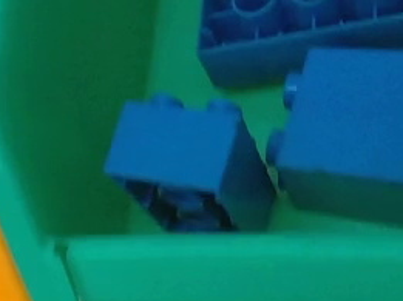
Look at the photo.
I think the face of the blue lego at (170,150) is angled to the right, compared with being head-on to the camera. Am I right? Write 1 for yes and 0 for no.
0
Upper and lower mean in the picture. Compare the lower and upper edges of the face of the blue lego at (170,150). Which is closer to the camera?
lower
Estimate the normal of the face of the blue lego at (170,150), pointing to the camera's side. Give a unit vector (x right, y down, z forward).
(-0.29, -0.41, -0.86)
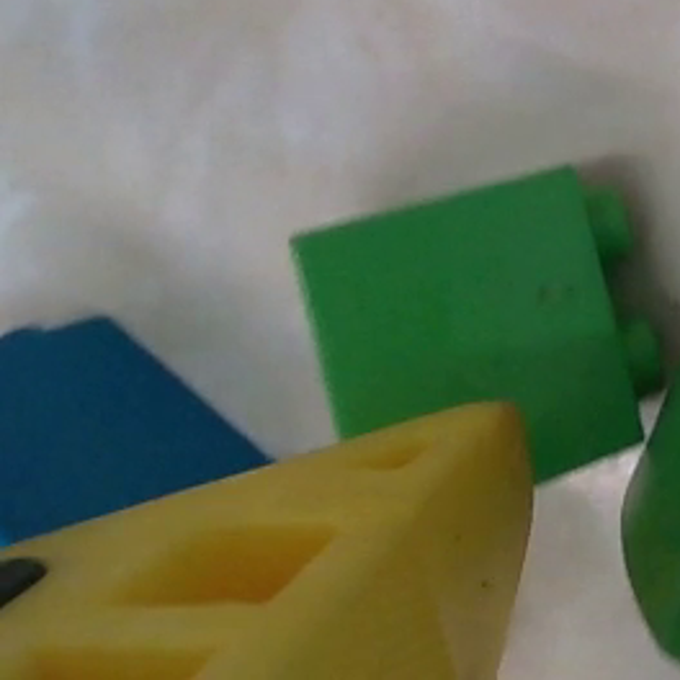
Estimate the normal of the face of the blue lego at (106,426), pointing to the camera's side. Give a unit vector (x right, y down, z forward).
(0.42, -0.77, -0.48)
